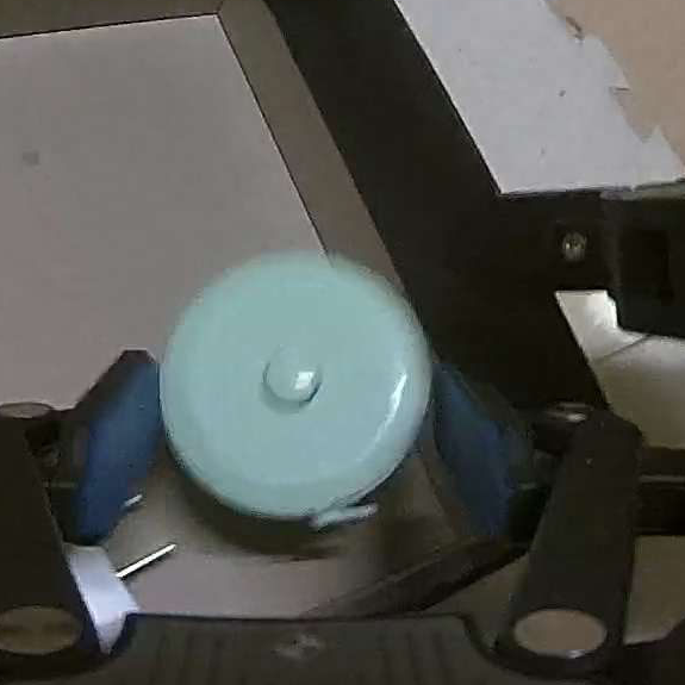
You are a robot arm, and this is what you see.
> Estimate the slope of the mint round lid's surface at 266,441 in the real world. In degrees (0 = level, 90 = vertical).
27°
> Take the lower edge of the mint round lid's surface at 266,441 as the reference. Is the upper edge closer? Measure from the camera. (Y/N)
N
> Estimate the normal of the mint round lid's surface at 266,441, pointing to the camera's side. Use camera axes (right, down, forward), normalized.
x=-0.05, y=-0.30, z=-0.95
